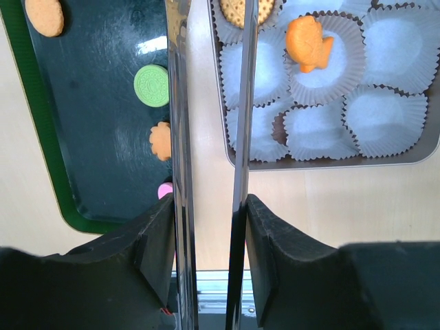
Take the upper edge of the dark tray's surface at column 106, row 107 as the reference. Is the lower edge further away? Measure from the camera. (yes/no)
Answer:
Yes.
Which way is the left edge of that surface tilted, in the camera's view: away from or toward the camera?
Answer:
Away from the camera.
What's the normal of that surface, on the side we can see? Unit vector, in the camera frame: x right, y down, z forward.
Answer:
[-0.17, 0.42, -0.89]
